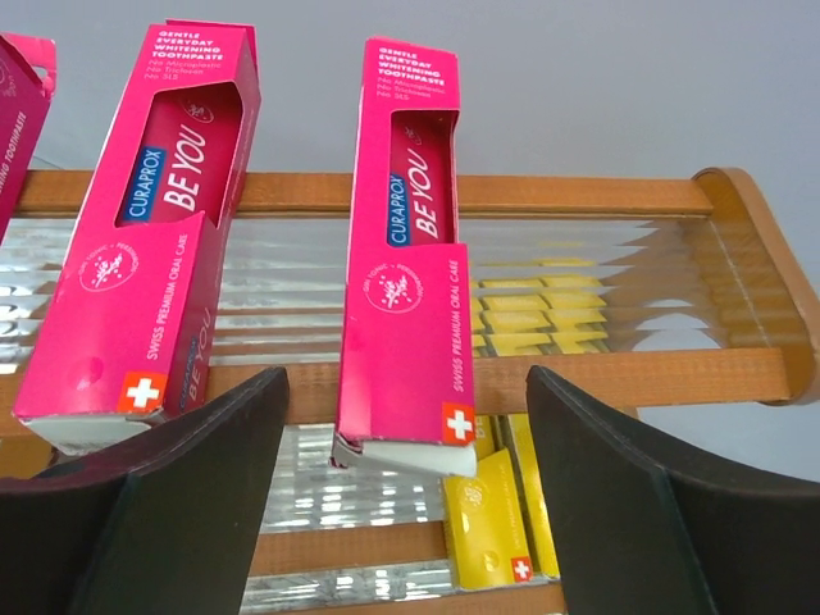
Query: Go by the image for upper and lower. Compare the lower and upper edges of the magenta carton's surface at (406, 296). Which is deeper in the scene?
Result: upper
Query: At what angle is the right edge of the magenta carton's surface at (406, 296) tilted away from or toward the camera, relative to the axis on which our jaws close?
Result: 7 degrees away
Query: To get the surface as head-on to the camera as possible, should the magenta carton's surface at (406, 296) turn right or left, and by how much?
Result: turn it 8 degrees left
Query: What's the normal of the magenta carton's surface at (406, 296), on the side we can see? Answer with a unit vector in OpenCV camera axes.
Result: x=0.12, y=-0.49, z=-0.86
